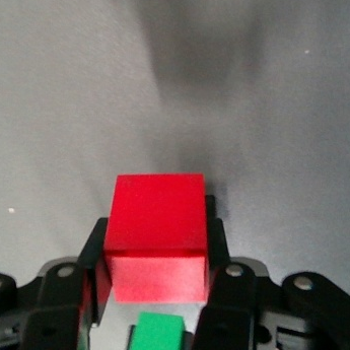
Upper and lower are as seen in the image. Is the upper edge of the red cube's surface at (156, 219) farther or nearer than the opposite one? farther
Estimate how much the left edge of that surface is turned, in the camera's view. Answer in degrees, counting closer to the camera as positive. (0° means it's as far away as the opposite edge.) -3
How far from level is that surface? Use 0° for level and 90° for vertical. 89 deg
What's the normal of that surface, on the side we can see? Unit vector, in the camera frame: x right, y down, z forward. [-0.01, -0.71, -0.71]
